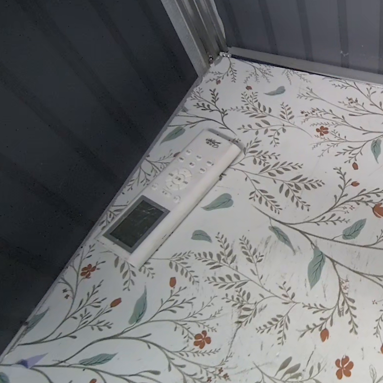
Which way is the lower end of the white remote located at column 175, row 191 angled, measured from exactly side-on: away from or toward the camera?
toward
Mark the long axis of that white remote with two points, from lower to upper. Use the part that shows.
column 118, row 255 and column 225, row 135
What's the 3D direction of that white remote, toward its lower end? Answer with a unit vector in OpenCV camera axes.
(-0.61, 0.76, -0.23)
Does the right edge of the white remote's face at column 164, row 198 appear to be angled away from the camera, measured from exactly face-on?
nope
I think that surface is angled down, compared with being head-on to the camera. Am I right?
nope
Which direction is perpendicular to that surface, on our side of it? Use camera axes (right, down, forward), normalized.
(-0.39, -0.55, -0.74)
